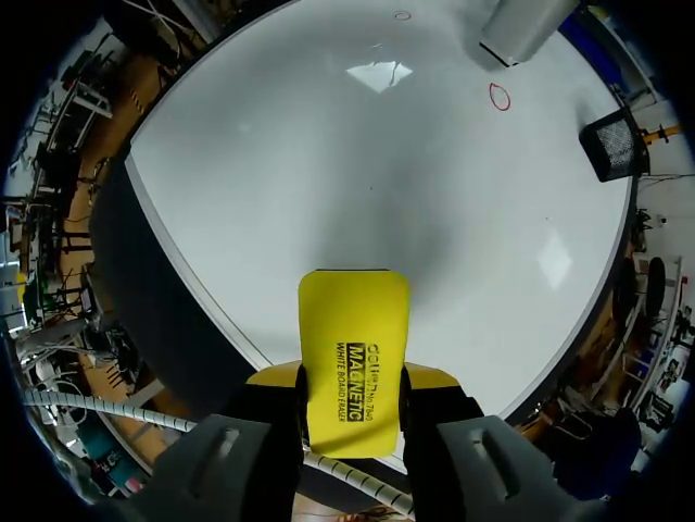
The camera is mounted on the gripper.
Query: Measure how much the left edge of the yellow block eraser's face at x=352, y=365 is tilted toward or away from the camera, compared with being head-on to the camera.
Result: away by 2°
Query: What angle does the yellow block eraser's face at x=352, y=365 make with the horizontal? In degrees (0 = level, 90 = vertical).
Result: 3°
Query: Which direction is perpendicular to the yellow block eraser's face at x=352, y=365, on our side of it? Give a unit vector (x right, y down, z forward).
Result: x=-0.05, y=0.00, z=-1.00
